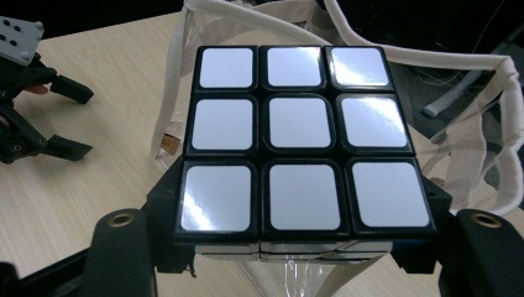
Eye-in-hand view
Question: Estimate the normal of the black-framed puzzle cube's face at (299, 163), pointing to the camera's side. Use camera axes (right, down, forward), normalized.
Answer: x=0.00, y=-0.46, z=-0.89

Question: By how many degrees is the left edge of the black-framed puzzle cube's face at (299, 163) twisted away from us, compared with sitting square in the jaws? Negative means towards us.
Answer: 1

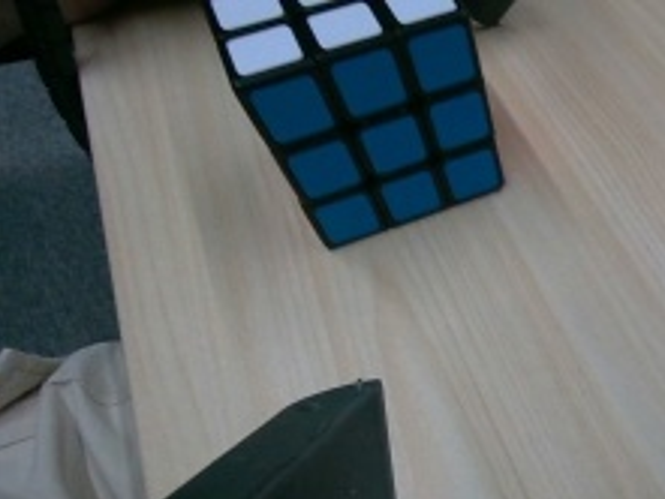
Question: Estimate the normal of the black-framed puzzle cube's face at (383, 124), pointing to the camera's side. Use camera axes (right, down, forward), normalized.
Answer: x=0.22, y=0.66, z=-0.72

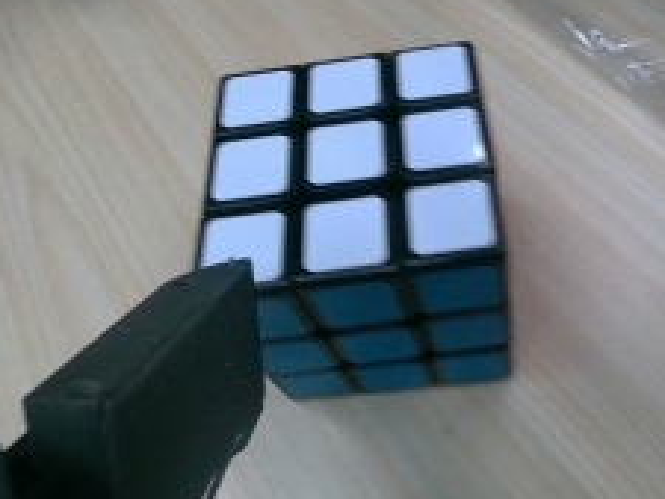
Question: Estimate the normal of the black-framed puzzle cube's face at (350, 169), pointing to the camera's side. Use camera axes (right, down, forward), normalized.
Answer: x=-0.26, y=-0.52, z=-0.81

